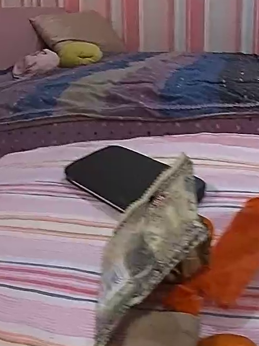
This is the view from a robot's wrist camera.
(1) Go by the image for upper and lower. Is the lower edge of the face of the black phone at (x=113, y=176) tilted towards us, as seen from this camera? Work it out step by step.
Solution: Normal (right, down, forward): (-0.15, -0.84, -0.52)
Result: Yes.
